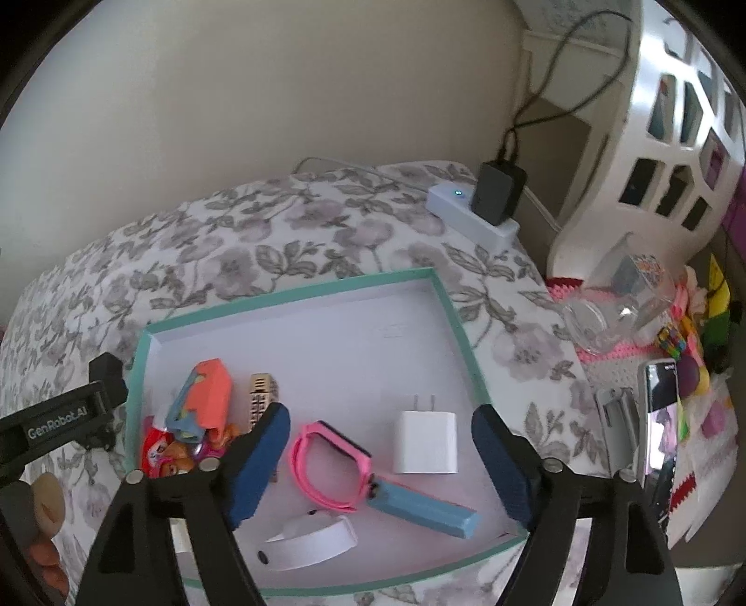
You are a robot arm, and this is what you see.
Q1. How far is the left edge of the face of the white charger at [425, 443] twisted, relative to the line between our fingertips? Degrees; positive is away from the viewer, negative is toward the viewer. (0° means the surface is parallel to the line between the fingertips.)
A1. -1

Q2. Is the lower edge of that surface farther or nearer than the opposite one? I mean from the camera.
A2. Nearer.

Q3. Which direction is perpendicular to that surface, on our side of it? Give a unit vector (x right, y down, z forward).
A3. (0.00, -0.59, -0.81)

